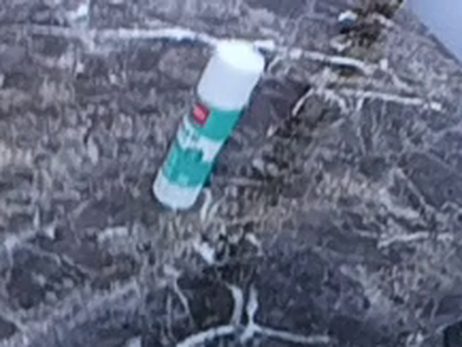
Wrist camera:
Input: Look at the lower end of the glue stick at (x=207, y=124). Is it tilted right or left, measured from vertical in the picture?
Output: left
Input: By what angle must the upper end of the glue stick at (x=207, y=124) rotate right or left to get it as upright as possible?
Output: turn it 1 degree right
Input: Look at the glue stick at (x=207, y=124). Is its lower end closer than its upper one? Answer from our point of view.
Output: no
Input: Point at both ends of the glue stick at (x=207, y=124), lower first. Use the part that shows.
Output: (x=169, y=208) and (x=247, y=41)
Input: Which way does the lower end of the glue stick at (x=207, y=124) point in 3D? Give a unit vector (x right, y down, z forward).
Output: x=-0.35, y=0.73, z=0.58
